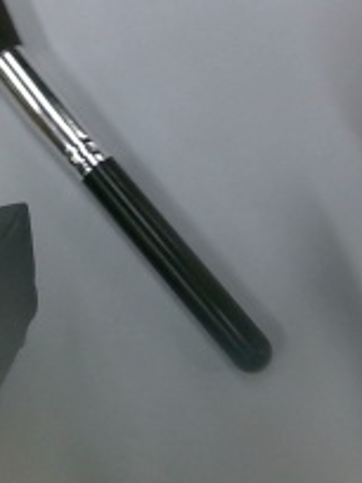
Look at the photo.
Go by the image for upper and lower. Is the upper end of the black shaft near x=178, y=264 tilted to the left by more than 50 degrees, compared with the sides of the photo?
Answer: no
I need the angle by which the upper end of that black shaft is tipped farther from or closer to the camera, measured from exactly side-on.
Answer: 2 degrees farther from the camera
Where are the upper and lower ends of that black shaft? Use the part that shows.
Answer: x=96, y=166 and x=263, y=366
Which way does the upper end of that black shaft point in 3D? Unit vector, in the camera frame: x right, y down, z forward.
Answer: [-0.64, -0.76, 0.06]
